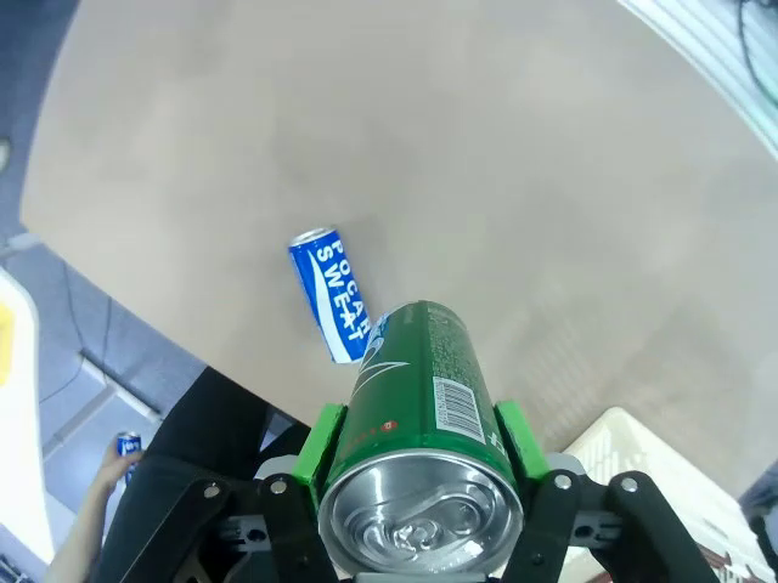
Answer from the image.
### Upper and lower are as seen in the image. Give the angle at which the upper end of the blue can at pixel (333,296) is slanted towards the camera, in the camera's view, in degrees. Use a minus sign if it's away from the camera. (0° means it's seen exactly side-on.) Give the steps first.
Ends: upper (312,230); lower (354,361)
Axis, lower to upper (right, down, forward): [-0.27, -0.93, -0.25]
Result: 14

